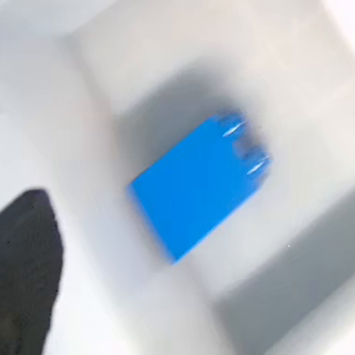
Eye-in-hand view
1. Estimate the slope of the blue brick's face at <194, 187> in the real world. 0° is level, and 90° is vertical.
1 deg.
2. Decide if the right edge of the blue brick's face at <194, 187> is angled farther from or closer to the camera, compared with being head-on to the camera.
Closer.
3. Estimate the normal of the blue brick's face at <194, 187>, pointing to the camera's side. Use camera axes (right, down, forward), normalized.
[-0.23, 0.15, -0.96]
